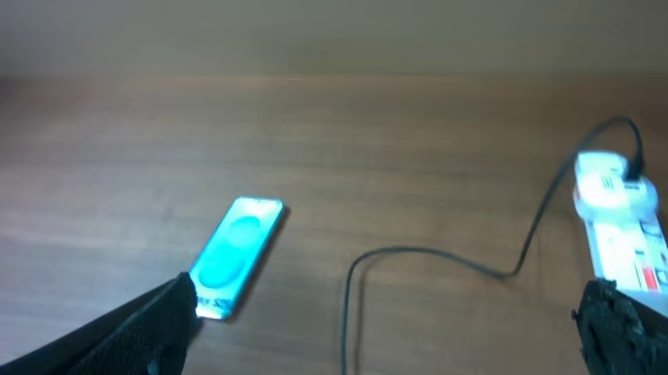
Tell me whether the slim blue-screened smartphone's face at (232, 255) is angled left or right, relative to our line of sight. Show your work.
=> Normal (right, down, forward): x=-0.21, y=-0.68, z=-0.70
Result: left
